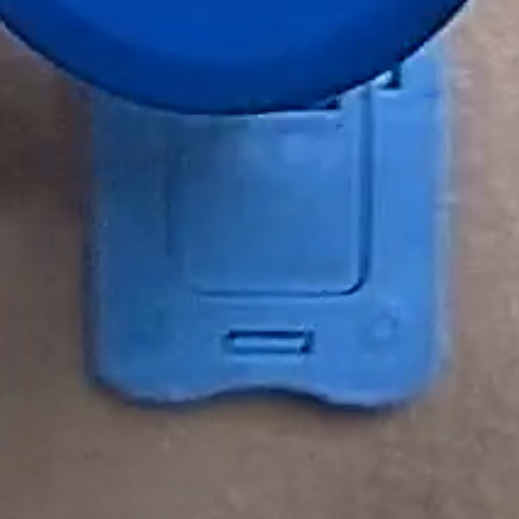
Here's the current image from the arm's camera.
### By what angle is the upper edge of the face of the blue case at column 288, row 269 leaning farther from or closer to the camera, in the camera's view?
11 degrees closer to the camera

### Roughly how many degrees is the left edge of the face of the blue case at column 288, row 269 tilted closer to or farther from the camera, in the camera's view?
2 degrees farther from the camera

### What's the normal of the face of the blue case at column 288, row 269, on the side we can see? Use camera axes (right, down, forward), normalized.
x=-0.05, y=0.19, z=-0.98

